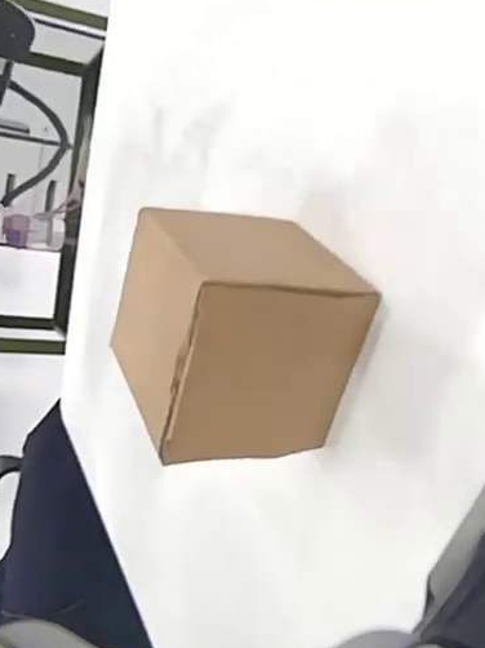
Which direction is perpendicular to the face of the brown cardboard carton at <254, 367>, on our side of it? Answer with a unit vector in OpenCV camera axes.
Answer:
(0.30, 0.51, -0.81)
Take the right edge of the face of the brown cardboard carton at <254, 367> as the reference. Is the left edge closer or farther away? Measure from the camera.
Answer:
Closer
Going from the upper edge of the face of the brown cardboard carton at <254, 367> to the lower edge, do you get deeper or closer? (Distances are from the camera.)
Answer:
Deeper
